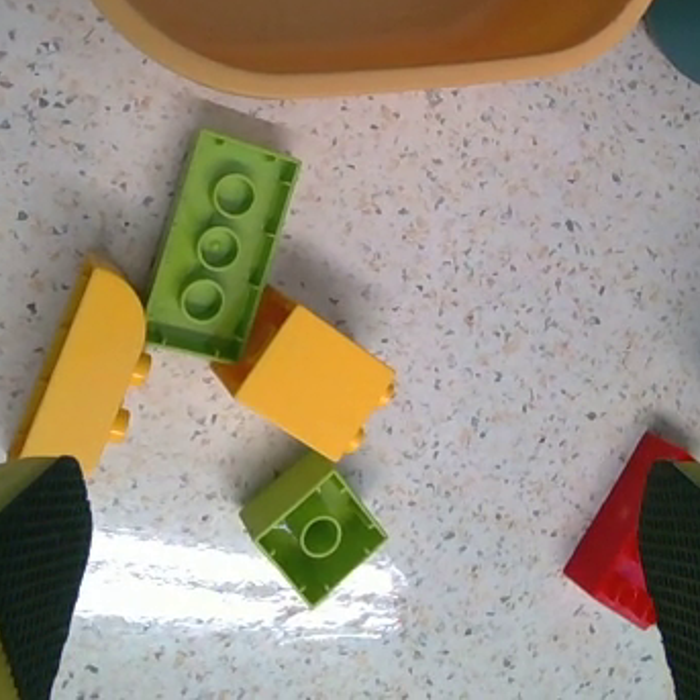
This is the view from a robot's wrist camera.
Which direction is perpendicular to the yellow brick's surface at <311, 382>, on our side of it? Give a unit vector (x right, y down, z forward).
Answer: [0.35, 0.24, -0.90]
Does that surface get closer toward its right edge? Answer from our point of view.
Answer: Nope.
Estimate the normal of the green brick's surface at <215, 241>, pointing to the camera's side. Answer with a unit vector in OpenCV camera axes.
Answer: [0.34, 0.25, -0.91]
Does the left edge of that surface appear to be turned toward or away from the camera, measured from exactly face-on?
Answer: Toward.
